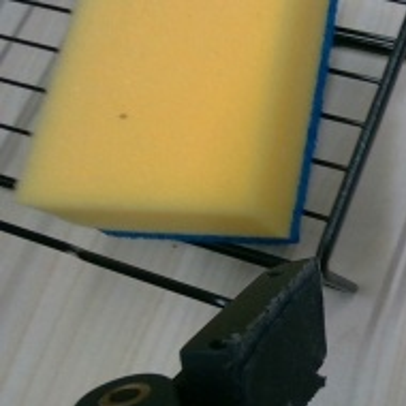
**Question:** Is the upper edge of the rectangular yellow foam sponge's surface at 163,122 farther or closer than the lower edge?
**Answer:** farther

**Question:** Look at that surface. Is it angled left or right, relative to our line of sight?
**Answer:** left

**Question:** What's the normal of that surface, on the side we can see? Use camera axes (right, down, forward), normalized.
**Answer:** (-0.50, -0.32, -0.81)

